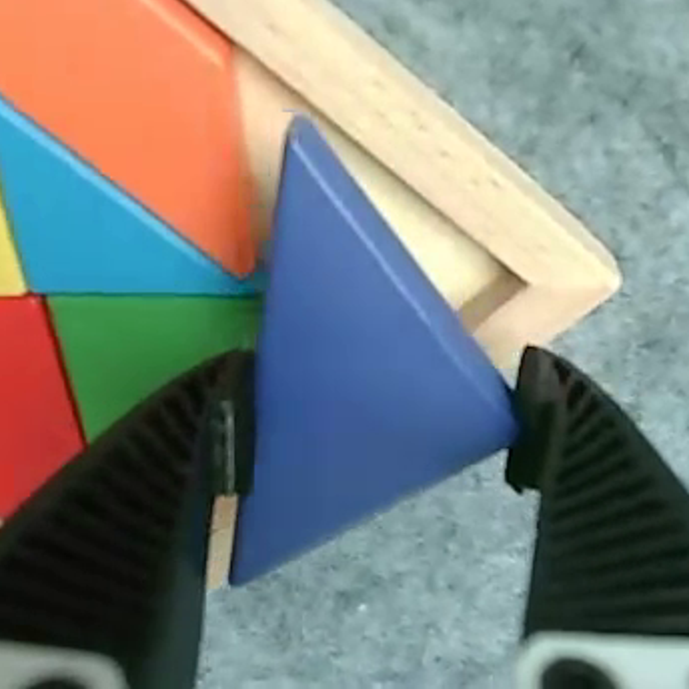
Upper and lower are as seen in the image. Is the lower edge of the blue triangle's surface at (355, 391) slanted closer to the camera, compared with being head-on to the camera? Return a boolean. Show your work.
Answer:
Normal (right, down, forward): (-0.16, 0.55, -0.82)
Result: False
